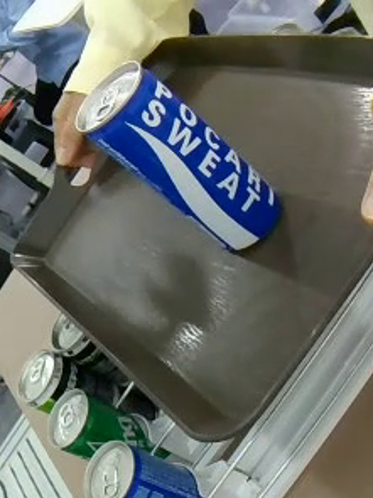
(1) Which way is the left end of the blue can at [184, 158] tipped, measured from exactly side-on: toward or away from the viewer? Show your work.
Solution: Ends: left [98, 83]; right [266, 237]
Axis, right to left (right, down, forward): x=-0.65, y=-0.55, z=-0.53
Result: toward
